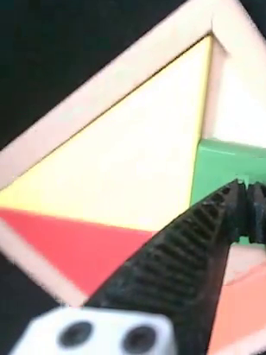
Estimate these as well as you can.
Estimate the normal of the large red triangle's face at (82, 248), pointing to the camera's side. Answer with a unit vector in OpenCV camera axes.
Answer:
x=-0.28, y=0.43, z=-0.86
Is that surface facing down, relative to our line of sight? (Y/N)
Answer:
Y
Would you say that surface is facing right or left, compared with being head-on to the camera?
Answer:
left
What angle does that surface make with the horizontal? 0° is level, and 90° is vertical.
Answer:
1°
